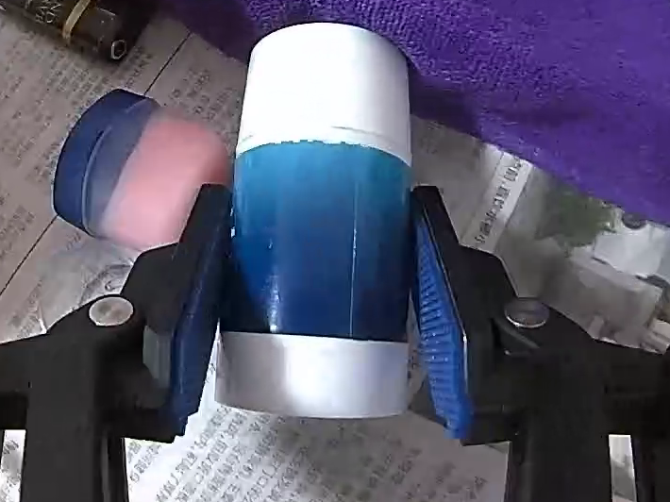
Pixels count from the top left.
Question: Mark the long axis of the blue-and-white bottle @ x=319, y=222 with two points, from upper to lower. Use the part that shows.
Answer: x=330, y=24 and x=307, y=417

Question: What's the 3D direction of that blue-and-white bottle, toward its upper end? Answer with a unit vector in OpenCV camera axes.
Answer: [0.05, -0.99, 0.15]

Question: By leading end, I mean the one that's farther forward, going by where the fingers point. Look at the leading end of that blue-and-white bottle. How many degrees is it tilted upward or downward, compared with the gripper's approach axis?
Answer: Upward by 47°

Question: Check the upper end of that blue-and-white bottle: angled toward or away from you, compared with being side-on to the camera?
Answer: Away from me

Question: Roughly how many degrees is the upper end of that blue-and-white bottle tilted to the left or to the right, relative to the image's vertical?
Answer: To the right by 3°

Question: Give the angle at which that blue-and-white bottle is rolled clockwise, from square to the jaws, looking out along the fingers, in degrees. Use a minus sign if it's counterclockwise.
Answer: 4

